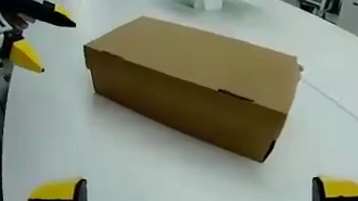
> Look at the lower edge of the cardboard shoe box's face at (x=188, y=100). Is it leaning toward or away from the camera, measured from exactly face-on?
away
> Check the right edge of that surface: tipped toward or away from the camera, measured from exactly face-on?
toward
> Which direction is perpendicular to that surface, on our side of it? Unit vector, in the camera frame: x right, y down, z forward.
x=-0.48, y=0.57, z=-0.67
